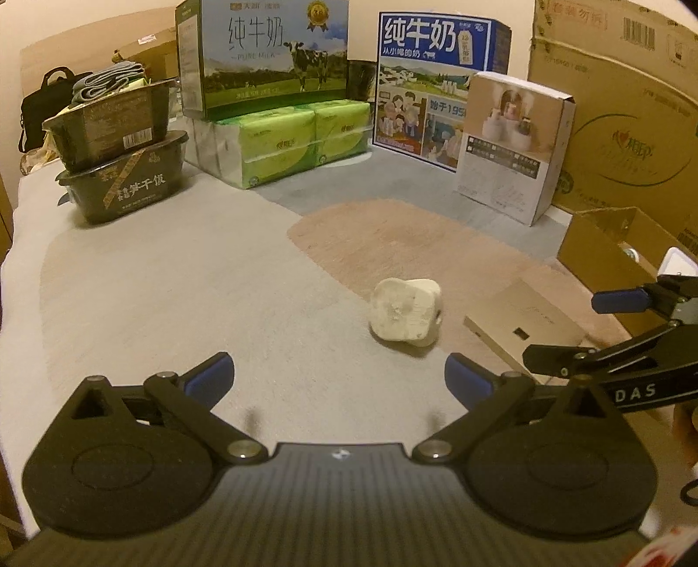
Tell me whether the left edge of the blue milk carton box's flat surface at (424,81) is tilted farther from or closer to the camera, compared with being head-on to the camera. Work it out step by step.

Normal (right, down, forward): x=-0.69, y=0.44, z=-0.57
Result: farther from the camera

